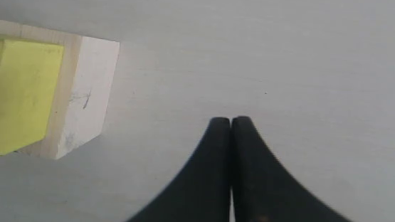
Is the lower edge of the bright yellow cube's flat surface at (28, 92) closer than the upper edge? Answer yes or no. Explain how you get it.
Normal (right, down, forward): [0.98, 0.19, -0.06]
Result: No
